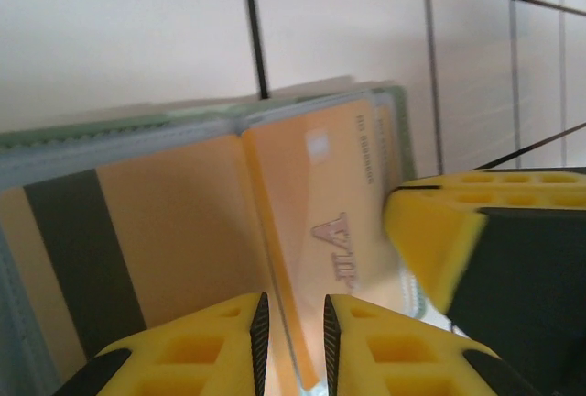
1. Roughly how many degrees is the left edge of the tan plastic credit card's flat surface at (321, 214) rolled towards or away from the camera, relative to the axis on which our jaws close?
towards by 39 degrees
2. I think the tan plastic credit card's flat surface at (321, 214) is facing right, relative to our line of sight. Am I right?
yes
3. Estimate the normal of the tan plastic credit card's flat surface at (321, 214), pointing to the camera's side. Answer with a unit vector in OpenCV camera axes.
[0.63, 0.07, -0.77]
